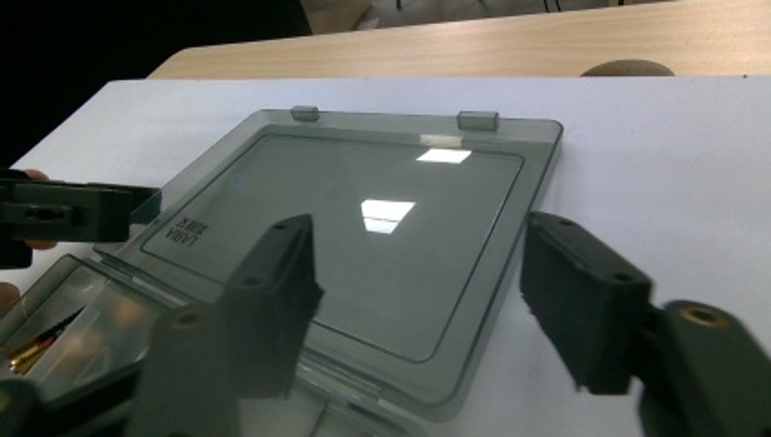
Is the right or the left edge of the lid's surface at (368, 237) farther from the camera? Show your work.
Normal (right, down, forward): (-0.33, -0.59, -0.73)
Result: The left edge.
